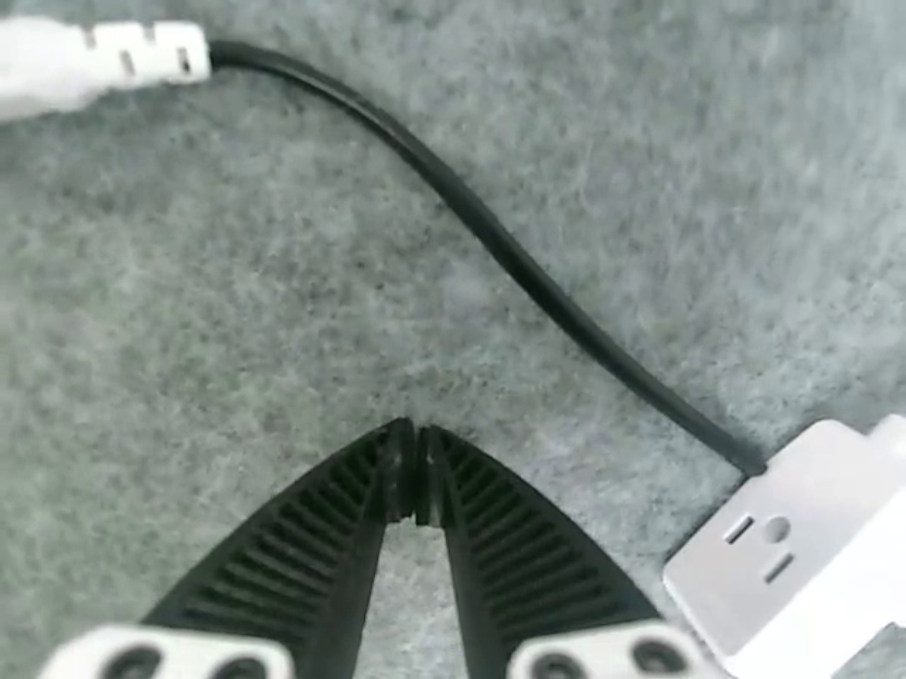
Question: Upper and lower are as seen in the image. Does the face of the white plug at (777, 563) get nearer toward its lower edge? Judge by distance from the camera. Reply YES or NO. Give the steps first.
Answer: Normal (right, down, forward): x=-0.73, y=-0.59, z=-0.33
Result: YES

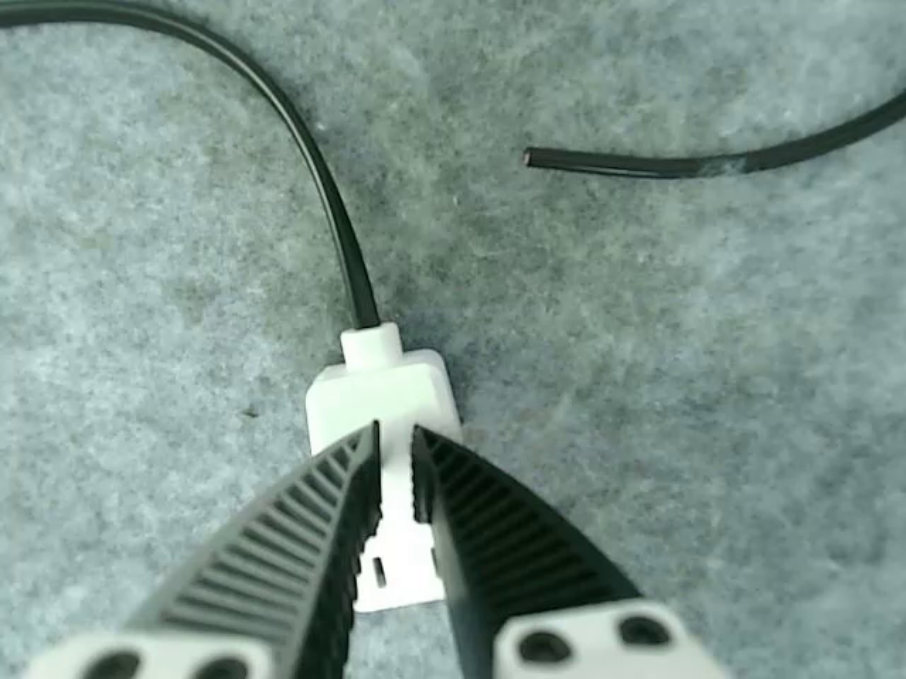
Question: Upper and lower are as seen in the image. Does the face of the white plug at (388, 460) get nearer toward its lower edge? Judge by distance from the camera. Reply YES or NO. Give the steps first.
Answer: Normal (right, down, forward): x=-0.03, y=0.11, z=-0.99
Result: NO

